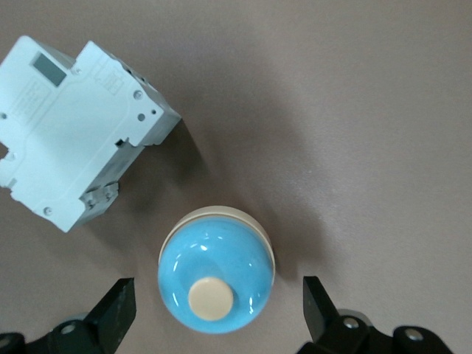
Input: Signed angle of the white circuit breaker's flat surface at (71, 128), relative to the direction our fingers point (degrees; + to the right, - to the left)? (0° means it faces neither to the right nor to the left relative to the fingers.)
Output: -2
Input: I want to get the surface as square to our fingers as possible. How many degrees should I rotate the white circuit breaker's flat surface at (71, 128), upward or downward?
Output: turn it 1 degree up
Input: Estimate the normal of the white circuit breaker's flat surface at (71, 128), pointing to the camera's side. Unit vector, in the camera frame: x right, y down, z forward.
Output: [-0.02, 0.12, -0.99]
